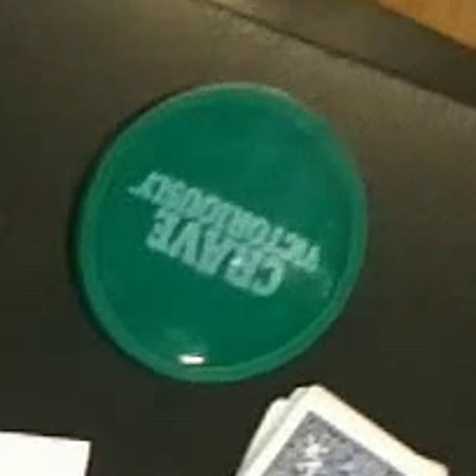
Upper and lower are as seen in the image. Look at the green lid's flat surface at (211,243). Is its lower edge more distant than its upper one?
yes
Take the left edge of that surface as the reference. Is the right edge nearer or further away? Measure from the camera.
further away
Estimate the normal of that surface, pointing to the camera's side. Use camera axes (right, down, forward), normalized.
[0.29, 0.14, -0.94]
